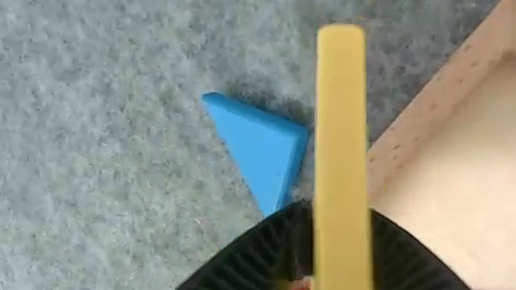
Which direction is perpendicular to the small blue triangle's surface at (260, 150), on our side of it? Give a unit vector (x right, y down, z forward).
[-0.51, 0.27, -0.82]
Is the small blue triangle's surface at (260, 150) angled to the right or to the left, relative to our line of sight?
Left.
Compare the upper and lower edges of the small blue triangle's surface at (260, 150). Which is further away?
Lower.
